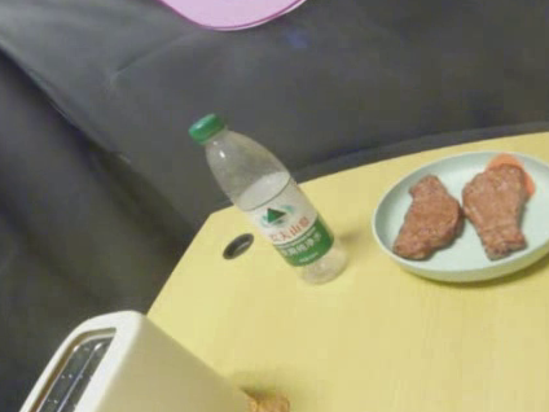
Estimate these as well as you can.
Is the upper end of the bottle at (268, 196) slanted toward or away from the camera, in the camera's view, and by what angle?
toward by 13 degrees
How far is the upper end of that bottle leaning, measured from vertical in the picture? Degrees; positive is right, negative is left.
-40
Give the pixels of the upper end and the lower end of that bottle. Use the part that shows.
(200, 119) and (332, 278)
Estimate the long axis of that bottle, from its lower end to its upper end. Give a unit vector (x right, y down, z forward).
[-0.55, -0.80, -0.24]
